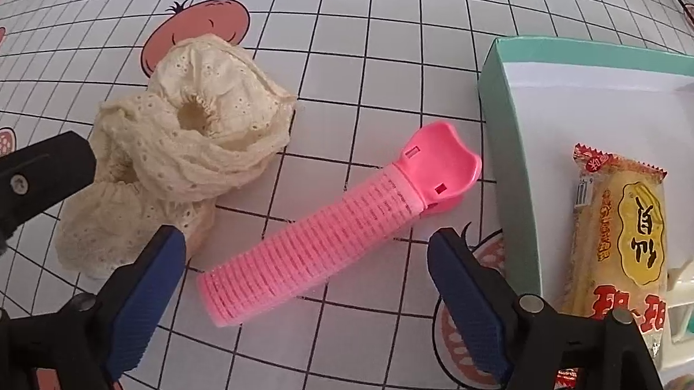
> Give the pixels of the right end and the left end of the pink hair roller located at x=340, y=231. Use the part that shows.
x=470, y=143 and x=204, y=307
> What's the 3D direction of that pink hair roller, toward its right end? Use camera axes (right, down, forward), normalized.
(0.84, -0.53, 0.10)
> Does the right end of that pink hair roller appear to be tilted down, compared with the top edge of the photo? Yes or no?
no
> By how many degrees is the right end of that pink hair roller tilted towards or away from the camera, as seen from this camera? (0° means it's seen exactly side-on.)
2° away
